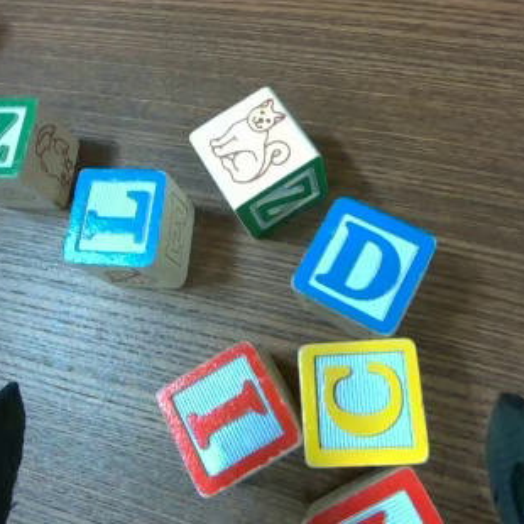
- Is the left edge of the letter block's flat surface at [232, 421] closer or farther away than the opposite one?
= Farther away
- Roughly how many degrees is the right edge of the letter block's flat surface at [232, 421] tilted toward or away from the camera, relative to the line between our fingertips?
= Toward by 11°
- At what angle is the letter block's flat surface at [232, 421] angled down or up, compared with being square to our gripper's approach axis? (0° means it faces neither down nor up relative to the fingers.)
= Up by 44°
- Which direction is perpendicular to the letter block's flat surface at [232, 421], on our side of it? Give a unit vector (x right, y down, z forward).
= [-0.18, -0.25, -0.95]
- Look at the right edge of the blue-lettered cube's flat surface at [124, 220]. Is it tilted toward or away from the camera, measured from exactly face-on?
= Toward
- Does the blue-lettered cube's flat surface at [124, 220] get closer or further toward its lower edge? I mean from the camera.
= Closer
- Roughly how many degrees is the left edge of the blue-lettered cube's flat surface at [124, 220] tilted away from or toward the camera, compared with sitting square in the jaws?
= Away by 12°
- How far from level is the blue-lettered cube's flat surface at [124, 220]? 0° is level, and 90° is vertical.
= 1°
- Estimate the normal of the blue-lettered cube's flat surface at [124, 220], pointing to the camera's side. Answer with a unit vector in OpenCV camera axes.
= [-0.20, -0.24, -0.95]
